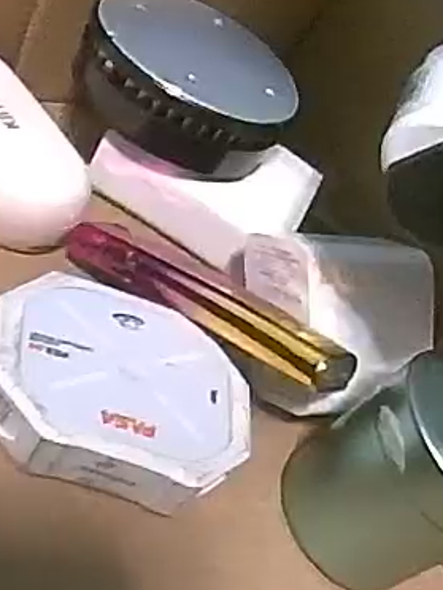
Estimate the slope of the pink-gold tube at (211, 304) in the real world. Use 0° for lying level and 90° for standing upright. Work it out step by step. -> Ends: right (349, 383); left (67, 237)
Axis, left to right (right, down, forward): [0.82, 0.39, -0.41]
Up: [0.47, -0.57, -0.67]
Result: 26°
